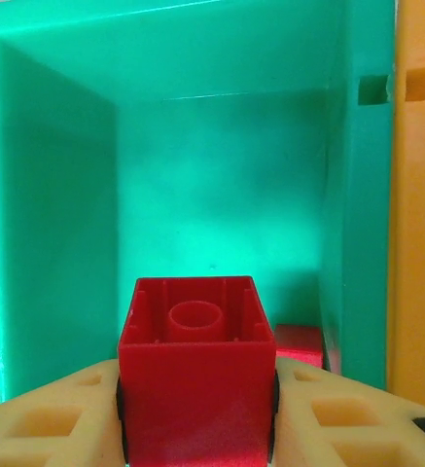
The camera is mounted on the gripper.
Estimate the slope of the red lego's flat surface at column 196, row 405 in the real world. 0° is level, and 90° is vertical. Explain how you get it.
Normal (right, down, forward): [0.06, 0.24, -0.97]
Up: [-0.24, 0.07, -0.97]
Result: 20°
